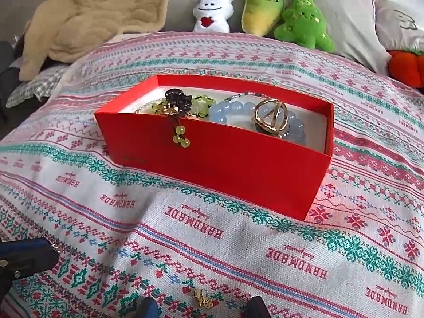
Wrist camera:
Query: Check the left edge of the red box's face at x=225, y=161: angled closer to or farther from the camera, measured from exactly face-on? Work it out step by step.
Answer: Normal (right, down, forward): (-0.42, 0.55, -0.72)
Result: farther
